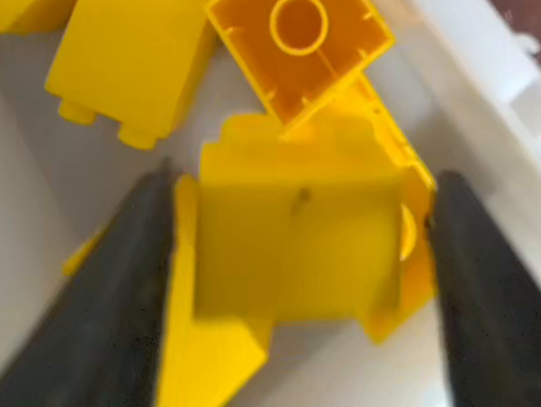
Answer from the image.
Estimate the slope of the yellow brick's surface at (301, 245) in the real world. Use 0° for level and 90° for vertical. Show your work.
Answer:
Normal (right, down, forward): [0.01, 0.43, -0.90]
Up: [-0.08, 0.24, -0.97]
Result: 12 degrees
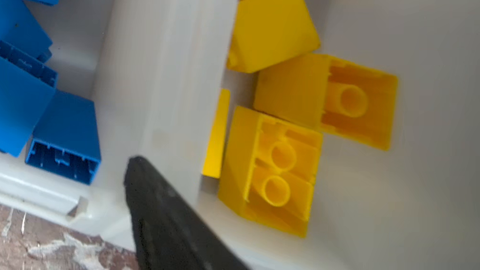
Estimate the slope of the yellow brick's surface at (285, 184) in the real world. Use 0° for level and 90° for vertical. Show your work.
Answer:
Normal (right, down, forward): [0.42, 0.25, -0.87]
Up: [0.53, 0.22, -0.82]
Result: 7 degrees
